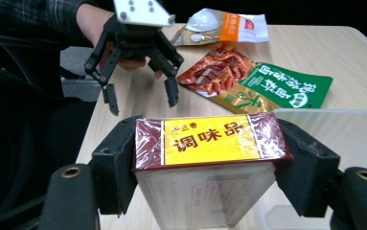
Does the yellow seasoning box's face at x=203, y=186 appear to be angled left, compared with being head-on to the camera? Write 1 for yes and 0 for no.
0
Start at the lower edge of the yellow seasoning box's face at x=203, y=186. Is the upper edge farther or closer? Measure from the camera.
Closer.
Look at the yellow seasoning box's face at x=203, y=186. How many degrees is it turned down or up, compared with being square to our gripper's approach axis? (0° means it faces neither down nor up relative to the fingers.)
33 degrees down.
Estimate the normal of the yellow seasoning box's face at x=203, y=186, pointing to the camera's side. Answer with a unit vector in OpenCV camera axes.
[0.09, 0.77, -0.63]
